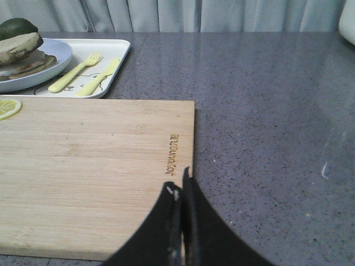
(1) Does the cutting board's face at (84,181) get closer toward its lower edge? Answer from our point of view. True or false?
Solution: True
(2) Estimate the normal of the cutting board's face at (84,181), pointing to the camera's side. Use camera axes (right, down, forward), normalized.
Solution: (-0.02, -0.78, -0.62)
